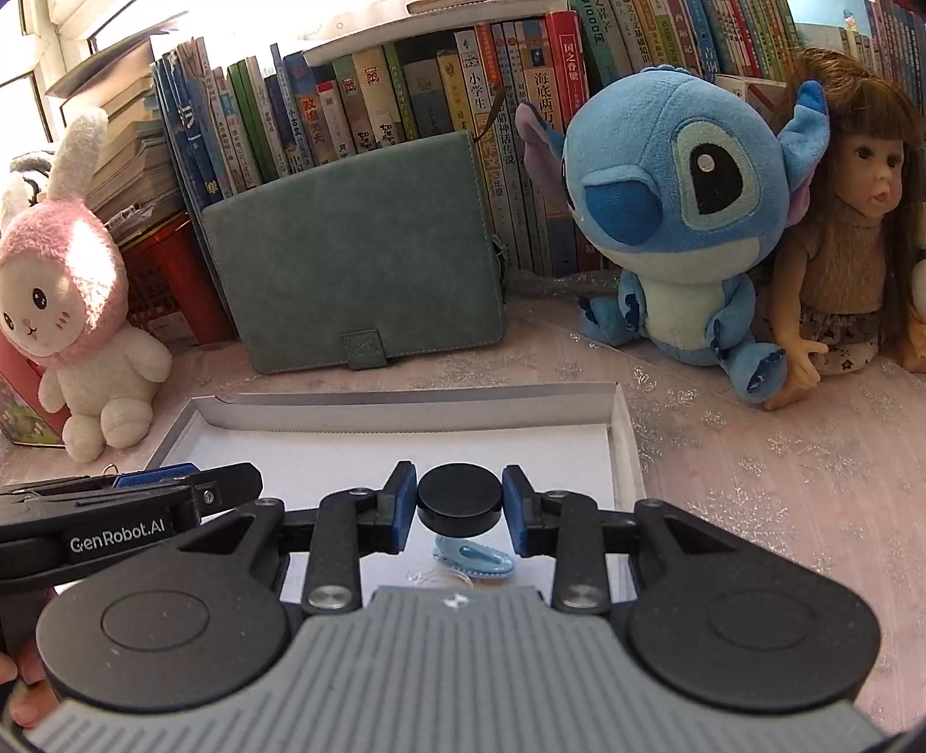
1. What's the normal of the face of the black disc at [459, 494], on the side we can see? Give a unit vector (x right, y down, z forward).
[0.00, -0.87, -0.50]
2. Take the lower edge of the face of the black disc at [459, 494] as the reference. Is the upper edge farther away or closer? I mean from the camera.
Farther away.
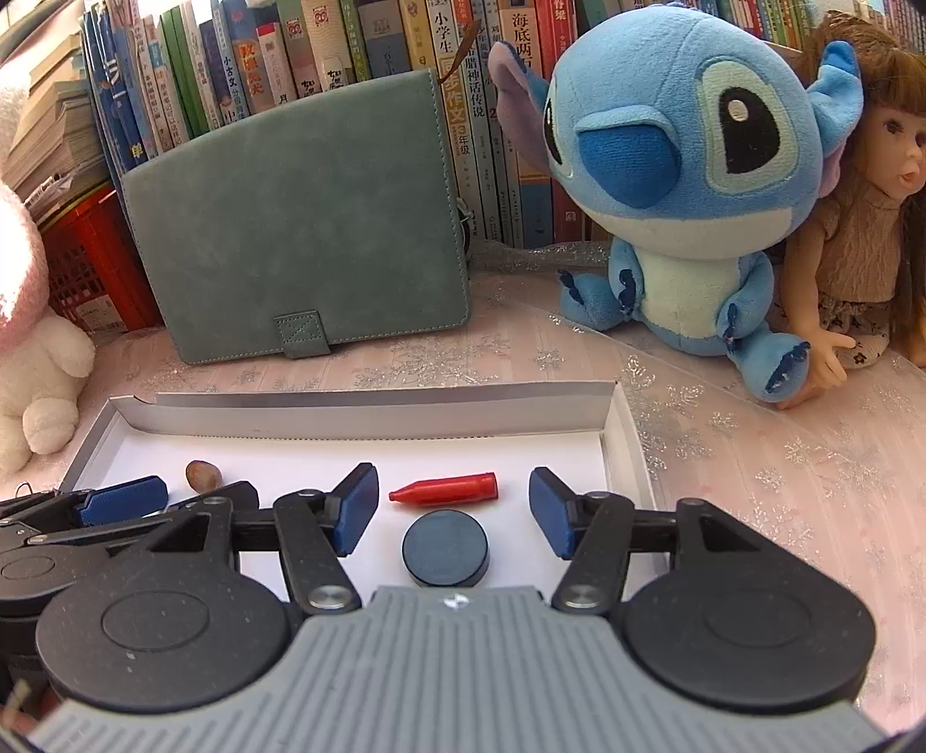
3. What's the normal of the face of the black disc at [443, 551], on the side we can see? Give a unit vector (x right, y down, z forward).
[-0.09, -0.68, -0.73]
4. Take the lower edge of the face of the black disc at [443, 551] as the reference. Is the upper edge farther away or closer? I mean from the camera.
Farther away.
